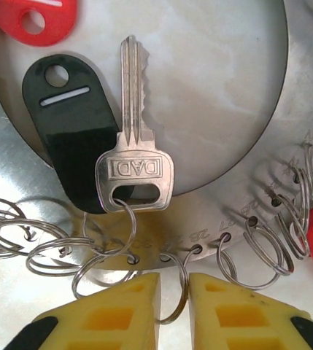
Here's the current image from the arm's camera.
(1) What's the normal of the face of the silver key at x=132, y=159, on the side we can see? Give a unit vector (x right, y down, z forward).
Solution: (0.15, 0.07, -0.99)
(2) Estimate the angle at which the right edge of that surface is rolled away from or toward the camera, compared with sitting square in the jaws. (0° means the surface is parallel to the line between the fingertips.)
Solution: 12° away
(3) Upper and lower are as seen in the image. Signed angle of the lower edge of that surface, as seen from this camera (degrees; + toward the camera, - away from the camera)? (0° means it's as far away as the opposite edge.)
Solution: -1
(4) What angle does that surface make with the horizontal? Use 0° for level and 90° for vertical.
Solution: 10°
